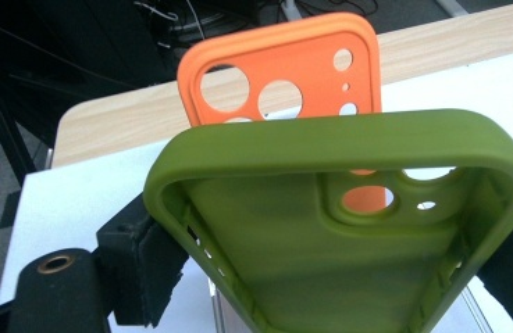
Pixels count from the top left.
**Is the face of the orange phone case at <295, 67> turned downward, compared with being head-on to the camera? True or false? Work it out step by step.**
Normal (right, down, forward): [0.05, 0.44, -0.90]
Result: true

